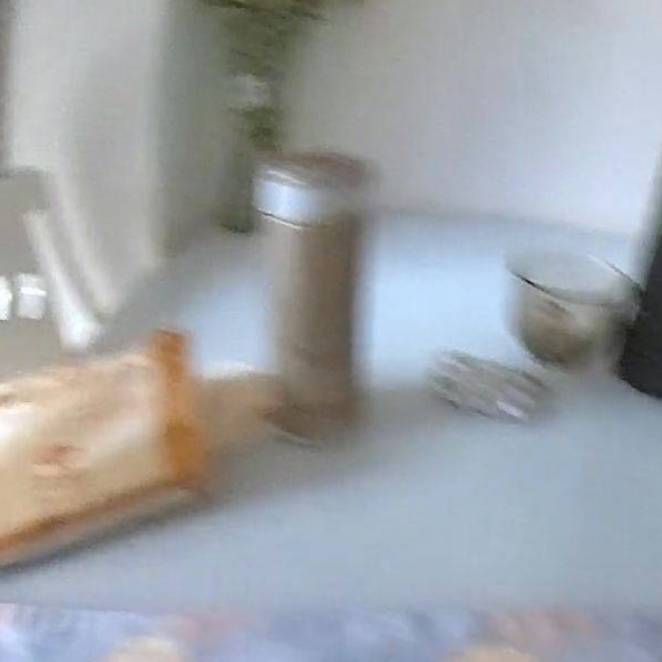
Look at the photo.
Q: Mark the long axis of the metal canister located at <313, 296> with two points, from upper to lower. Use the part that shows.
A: <312, 153> and <324, 439>
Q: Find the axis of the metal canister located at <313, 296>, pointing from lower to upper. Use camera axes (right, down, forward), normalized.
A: x=-0.08, y=-0.89, z=-0.45
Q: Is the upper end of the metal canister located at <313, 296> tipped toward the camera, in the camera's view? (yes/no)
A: Yes.
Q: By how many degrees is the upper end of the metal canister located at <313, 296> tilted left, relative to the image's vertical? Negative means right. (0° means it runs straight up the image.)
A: 2
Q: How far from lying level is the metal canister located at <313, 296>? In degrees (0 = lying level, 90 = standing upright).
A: 87 degrees.
